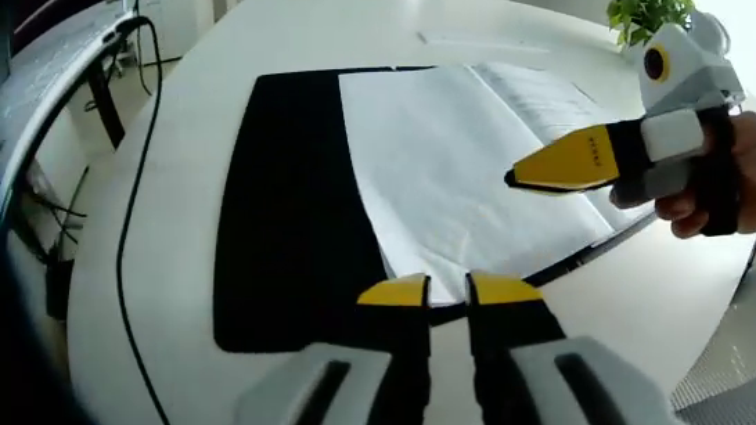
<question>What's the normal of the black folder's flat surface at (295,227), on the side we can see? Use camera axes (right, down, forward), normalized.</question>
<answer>[0.01, -0.60, -0.80]</answer>
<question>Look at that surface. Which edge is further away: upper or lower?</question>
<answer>upper</answer>
